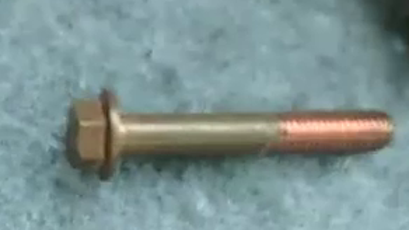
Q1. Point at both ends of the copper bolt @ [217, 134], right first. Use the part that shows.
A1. [392, 134] and [67, 135]

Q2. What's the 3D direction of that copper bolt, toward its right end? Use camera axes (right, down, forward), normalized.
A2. (0.92, 0.05, 0.40)

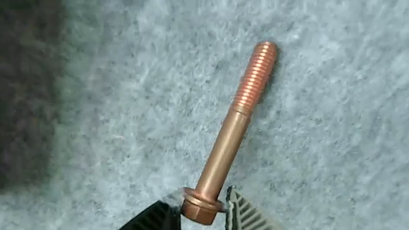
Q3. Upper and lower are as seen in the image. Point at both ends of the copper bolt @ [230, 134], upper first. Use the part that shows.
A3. [269, 42] and [194, 221]

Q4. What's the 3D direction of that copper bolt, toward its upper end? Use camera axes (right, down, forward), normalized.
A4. (0.38, -0.93, -0.01)

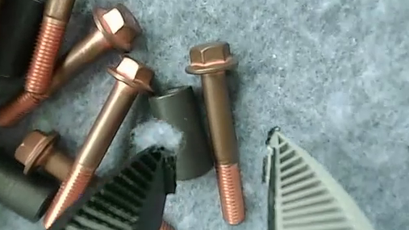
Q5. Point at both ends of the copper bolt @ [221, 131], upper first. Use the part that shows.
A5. [207, 43] and [236, 224]

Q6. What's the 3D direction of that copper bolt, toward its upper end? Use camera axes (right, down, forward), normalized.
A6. (-0.16, -0.94, -0.30)

